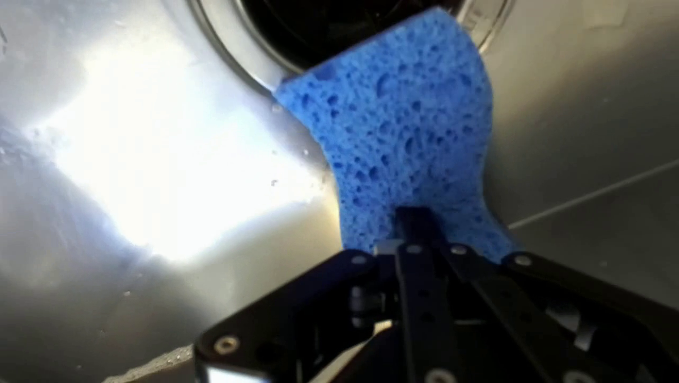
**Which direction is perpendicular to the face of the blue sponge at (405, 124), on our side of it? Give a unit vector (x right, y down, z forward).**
(-0.01, 0.45, -0.89)

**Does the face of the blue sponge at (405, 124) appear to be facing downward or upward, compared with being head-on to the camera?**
down

